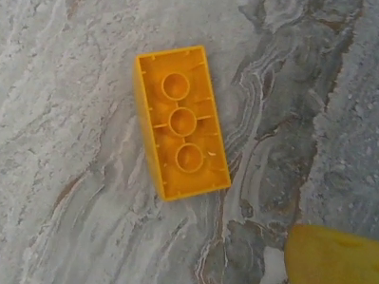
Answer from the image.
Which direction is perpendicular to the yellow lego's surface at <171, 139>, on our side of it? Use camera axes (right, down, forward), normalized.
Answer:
[0.23, 0.02, -0.97]
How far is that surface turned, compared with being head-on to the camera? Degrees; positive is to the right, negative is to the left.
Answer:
11
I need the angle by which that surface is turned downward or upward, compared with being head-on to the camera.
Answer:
1° down
